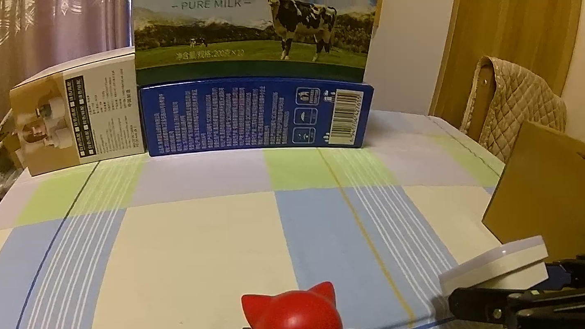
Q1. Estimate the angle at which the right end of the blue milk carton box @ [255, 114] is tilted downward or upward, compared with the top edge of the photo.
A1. upward by 2°

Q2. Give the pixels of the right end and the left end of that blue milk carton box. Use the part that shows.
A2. [371, 117] and [140, 125]

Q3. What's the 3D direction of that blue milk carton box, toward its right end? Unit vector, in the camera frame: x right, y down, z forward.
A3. (0.98, -0.03, 0.22)

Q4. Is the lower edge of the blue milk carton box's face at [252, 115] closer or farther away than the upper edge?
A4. farther away

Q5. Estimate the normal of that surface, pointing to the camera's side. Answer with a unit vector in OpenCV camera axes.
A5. (0.21, 0.44, -0.87)

